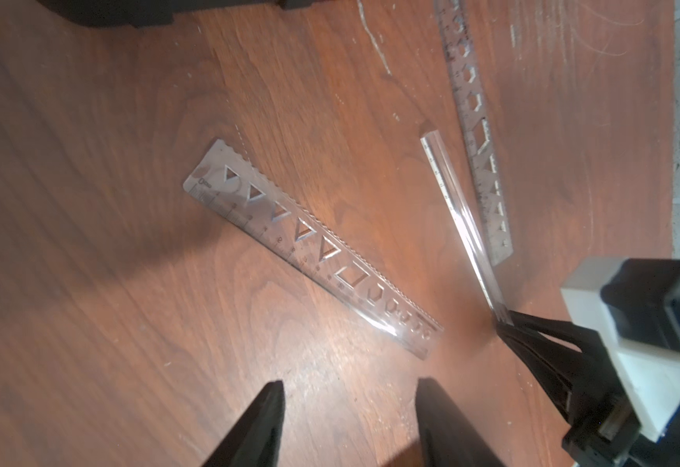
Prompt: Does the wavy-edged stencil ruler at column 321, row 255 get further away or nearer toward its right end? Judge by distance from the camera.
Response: further away

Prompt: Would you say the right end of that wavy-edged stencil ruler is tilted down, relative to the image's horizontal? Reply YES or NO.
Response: YES

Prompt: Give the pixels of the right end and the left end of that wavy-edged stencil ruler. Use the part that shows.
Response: column 434, row 345 and column 200, row 159

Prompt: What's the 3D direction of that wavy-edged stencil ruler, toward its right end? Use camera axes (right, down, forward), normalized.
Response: [0.72, 0.59, 0.35]

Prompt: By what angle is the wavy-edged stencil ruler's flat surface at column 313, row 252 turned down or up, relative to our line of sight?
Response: down by 10 deg

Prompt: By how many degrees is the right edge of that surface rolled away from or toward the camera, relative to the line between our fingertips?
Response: away from the camera by 25 deg

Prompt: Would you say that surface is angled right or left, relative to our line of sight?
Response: right

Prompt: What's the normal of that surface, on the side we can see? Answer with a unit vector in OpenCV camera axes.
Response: [0.37, 0.10, -0.92]

